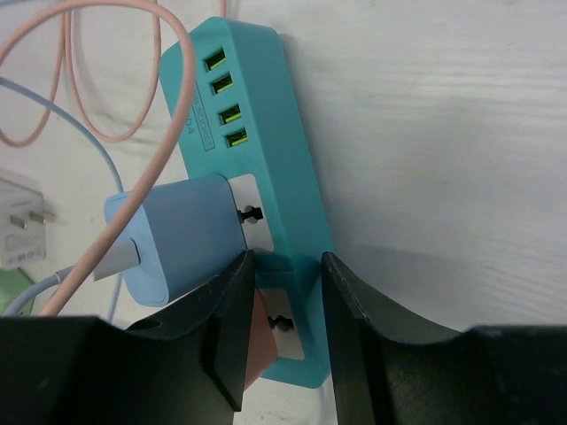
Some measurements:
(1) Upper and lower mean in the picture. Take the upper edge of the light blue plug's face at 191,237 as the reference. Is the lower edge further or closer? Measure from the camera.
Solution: Closer.
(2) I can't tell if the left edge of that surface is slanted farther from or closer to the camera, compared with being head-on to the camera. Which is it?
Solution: Closer.
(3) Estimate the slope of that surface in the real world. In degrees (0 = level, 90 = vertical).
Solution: 82 deg.
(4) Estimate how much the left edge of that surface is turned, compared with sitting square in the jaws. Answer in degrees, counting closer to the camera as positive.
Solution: 55
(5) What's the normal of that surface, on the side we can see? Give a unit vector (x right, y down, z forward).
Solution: (0.80, -0.18, -0.57)
